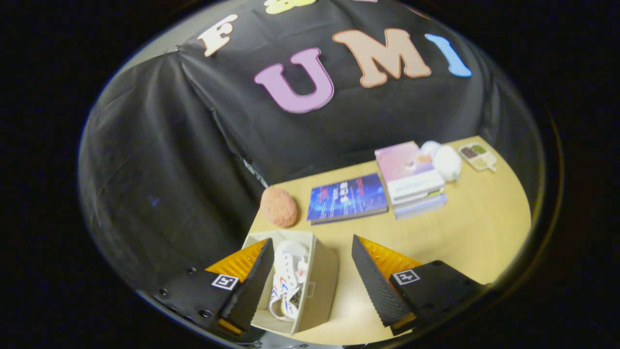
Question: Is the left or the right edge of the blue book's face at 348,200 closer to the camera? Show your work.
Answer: Normal (right, down, forward): [-0.41, -0.75, -0.51]
Result: Right

